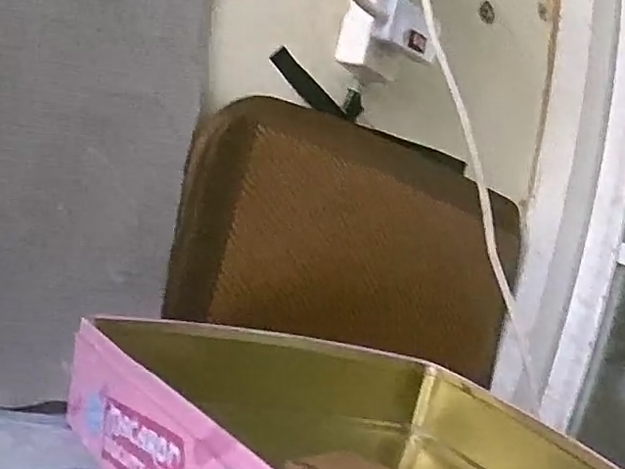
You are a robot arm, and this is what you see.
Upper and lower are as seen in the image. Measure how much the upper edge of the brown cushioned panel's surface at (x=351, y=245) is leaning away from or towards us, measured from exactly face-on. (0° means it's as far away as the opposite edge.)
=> 11 degrees towards
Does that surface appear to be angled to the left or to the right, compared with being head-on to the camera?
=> right
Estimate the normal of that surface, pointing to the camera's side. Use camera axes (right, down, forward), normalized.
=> [0.55, 0.13, -0.82]
